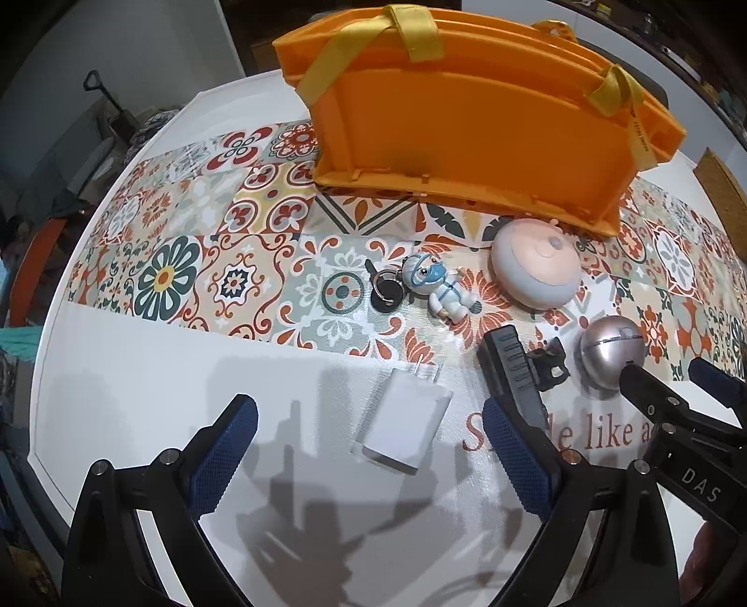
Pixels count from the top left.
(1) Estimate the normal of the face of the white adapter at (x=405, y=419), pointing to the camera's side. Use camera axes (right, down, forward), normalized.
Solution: x=-0.09, y=-0.37, z=-0.92
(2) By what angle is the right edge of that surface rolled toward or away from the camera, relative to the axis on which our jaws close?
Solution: Toward by 7°.
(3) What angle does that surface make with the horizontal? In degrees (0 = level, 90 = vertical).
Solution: 3°.
